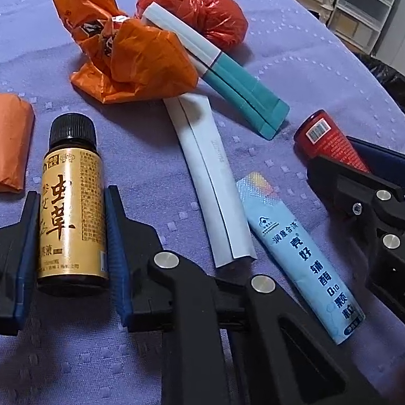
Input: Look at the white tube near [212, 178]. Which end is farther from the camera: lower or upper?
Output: The upper end
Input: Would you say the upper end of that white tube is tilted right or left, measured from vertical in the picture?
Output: Left
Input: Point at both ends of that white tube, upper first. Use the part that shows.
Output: [183, 92] and [235, 265]
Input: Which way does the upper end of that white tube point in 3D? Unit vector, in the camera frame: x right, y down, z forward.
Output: [-0.24, -0.86, 0.46]
